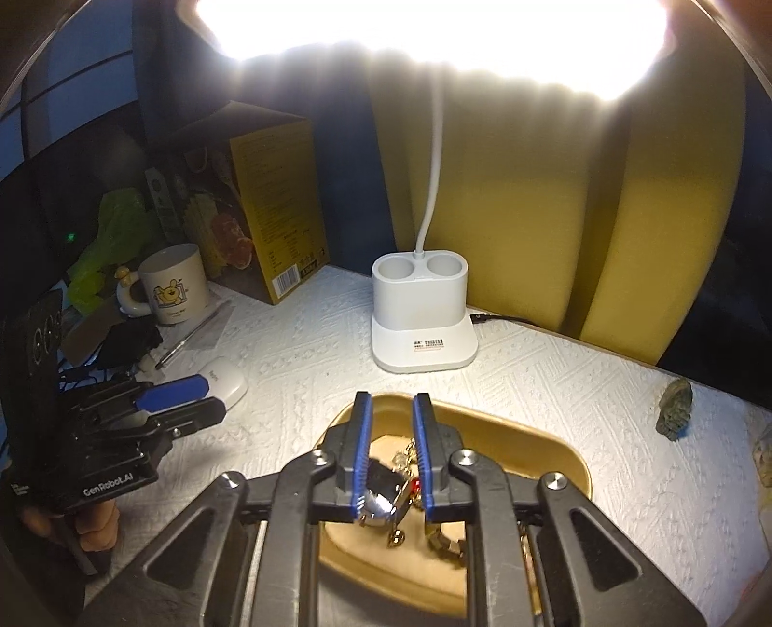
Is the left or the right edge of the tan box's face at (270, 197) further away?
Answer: the right edge
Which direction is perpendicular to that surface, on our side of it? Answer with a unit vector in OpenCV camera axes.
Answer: (0.86, 0.29, -0.41)
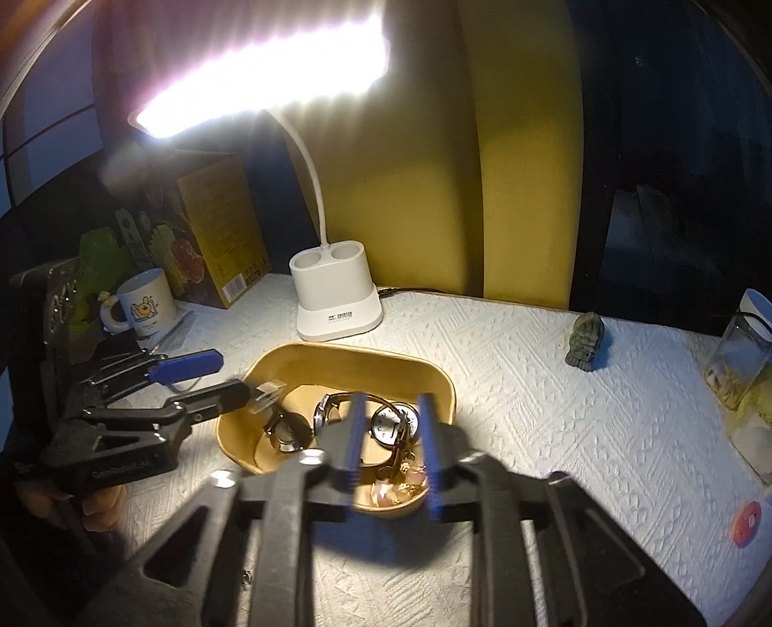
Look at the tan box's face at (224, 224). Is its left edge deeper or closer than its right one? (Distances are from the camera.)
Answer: closer
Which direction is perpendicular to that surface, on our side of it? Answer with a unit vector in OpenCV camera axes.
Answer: (0.93, 0.15, -0.35)
